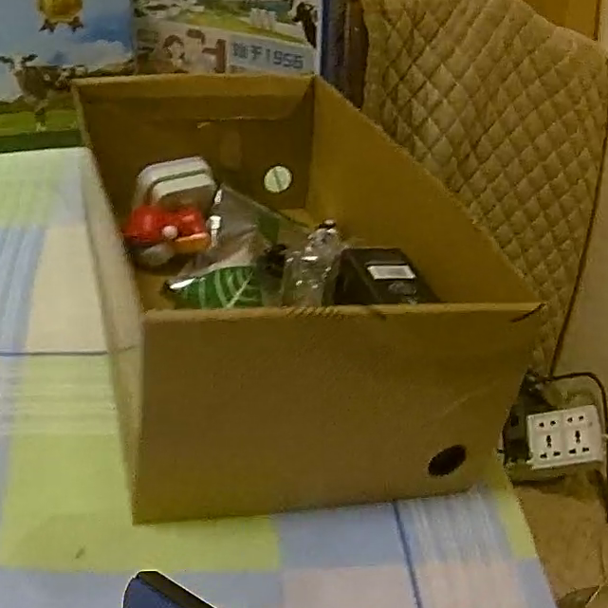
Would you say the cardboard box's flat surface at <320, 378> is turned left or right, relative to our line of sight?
right
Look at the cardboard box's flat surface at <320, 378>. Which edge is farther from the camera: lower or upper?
the lower edge
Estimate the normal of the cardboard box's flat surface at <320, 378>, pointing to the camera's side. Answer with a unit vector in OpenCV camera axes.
[0.31, 0.55, -0.77]
